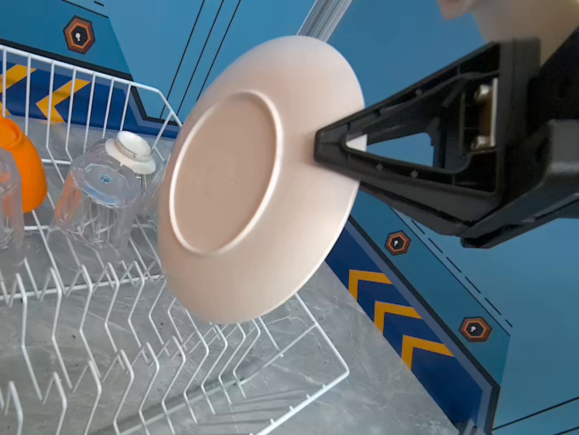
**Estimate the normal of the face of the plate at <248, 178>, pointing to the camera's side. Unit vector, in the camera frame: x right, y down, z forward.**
x=-0.43, y=-0.31, z=-0.85

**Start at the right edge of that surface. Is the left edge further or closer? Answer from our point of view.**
further

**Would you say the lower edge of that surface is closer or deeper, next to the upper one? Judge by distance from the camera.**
closer

